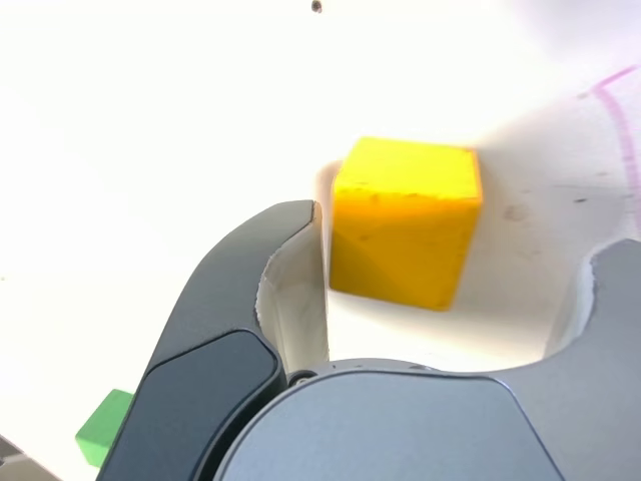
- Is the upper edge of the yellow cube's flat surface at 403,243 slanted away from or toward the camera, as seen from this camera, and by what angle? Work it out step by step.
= Normal (right, down, forward): x=-0.24, y=0.53, z=-0.81
Result: toward the camera by 32 degrees
